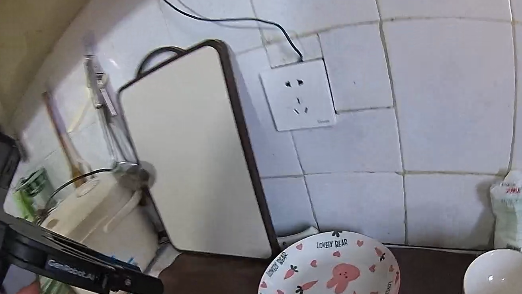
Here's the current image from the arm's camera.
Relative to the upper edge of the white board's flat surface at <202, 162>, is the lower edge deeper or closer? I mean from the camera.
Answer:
Deeper.
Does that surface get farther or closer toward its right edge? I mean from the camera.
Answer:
Closer.
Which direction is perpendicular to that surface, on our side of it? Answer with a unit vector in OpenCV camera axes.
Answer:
(-0.47, 0.33, -0.82)
